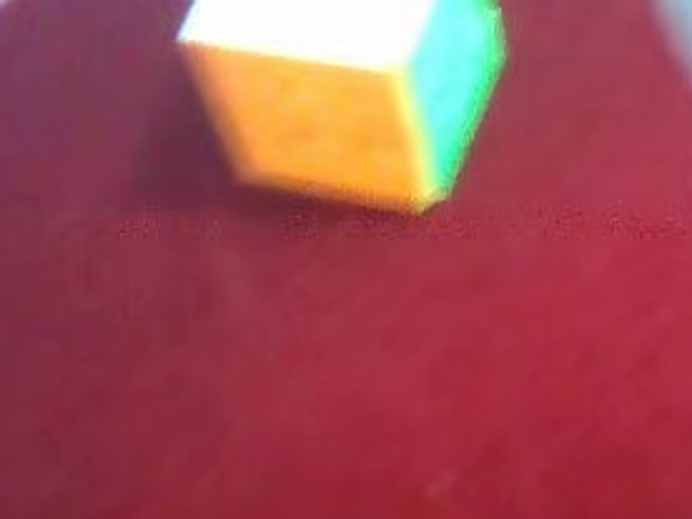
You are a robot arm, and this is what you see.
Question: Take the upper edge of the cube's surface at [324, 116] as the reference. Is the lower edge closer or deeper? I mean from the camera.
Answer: Deeper.

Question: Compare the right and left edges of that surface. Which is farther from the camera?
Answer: Left.

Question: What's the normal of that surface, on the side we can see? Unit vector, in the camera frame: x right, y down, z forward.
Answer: (-0.33, 0.73, -0.60)

